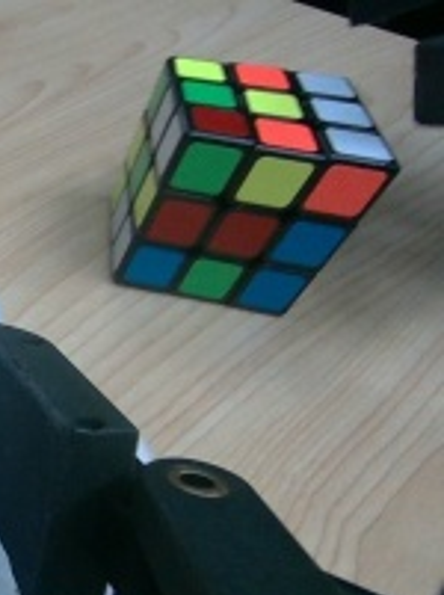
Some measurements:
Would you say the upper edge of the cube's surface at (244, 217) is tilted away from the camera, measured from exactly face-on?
no
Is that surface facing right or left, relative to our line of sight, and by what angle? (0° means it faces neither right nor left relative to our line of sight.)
11 deg right
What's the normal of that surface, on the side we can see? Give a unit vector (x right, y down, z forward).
(0.13, 0.64, -0.76)
